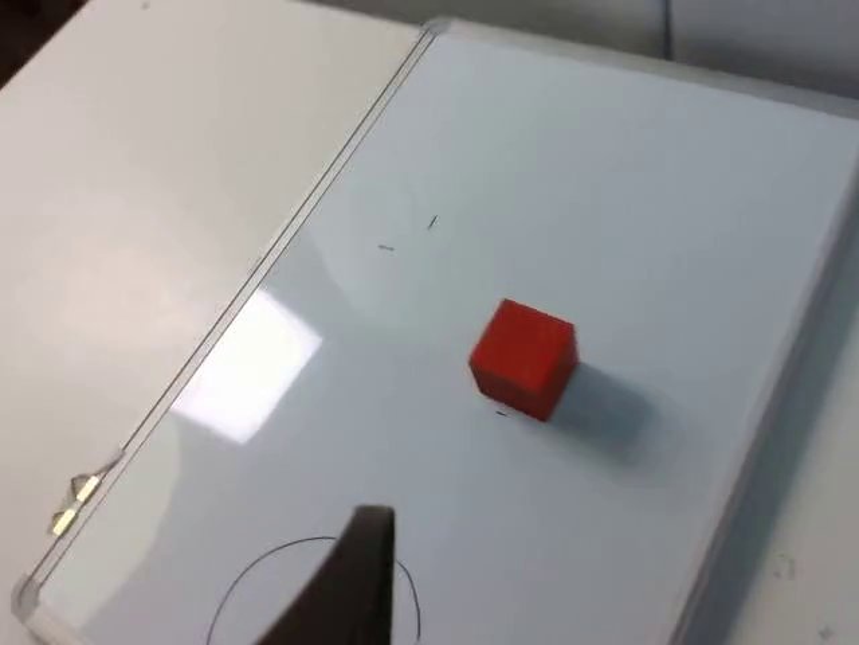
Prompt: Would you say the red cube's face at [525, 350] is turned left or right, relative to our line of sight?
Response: Left

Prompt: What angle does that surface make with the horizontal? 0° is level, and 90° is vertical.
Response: 2 degrees

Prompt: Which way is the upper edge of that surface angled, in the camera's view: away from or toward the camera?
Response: Away

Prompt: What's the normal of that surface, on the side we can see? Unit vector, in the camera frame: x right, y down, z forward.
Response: x=-0.24, y=-0.45, z=-0.86

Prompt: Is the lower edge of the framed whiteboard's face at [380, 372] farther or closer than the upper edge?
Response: Closer

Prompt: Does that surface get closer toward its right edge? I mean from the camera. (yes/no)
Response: Yes

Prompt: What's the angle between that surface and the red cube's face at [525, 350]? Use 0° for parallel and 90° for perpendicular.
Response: 2 degrees

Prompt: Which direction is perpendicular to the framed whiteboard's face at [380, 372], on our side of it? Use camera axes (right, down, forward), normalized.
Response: x=-0.26, y=-0.48, z=-0.84

